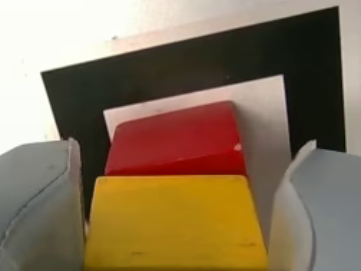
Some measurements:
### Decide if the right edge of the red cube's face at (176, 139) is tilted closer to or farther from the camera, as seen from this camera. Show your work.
Normal (right, down, forward): [-0.16, -0.91, -0.37]
Result: closer

